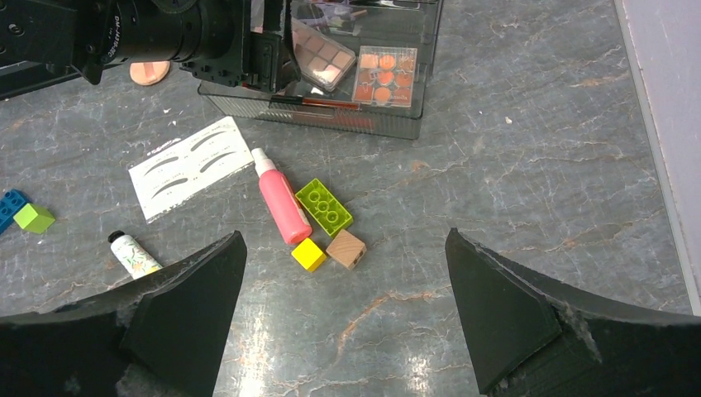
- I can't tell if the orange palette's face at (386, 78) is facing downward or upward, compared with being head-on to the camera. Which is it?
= Up
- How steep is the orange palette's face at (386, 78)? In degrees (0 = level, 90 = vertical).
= 5°
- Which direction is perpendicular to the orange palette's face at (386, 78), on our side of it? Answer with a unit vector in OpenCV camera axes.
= x=-0.15, y=-0.27, z=-0.95
